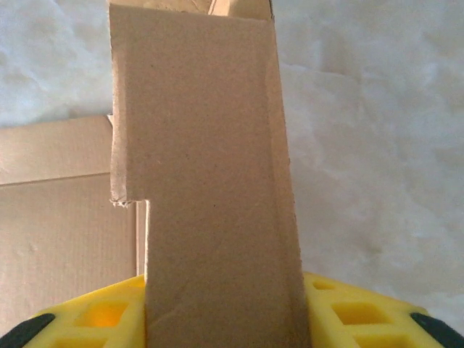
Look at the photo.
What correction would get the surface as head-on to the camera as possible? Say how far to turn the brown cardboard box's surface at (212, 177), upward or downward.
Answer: Turn it 10 degrees down
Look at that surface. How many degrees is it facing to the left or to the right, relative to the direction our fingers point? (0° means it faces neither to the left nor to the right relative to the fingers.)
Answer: 14 degrees right
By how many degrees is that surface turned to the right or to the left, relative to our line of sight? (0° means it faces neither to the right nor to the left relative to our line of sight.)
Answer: 8 degrees right
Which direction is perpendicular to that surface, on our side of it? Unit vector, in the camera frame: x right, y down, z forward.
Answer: [0.21, -0.19, -0.96]
